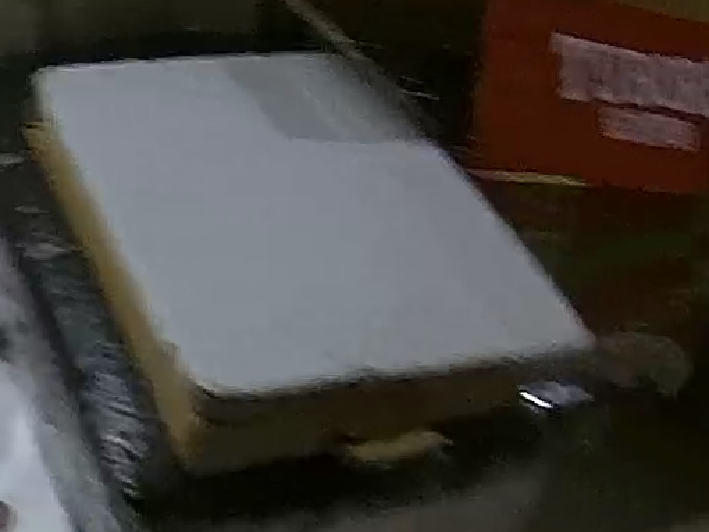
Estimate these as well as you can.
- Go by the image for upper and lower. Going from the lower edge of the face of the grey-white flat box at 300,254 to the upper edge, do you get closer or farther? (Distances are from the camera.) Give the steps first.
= Normal (right, down, forward): (0.22, -0.79, -0.58)
Result: farther
